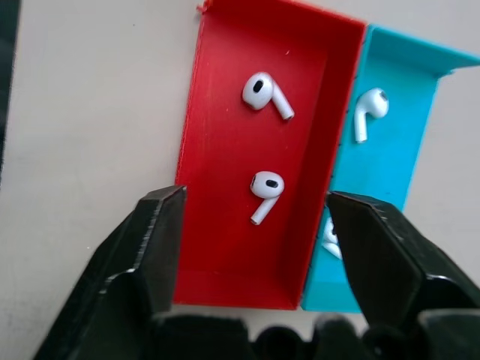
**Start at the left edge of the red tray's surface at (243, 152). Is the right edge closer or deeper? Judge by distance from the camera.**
deeper

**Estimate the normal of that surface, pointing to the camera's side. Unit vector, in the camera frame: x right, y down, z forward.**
x=0.18, y=0.18, z=-0.97

